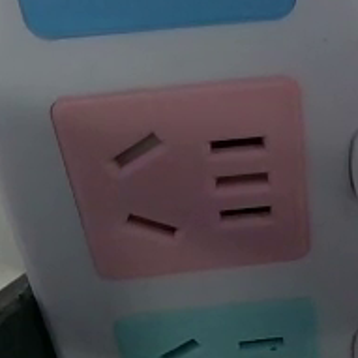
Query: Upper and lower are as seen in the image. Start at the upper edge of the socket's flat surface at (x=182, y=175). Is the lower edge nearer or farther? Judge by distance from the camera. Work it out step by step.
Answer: Normal (right, down, forward): x=-0.06, y=0.57, z=-0.82
Result: Farther
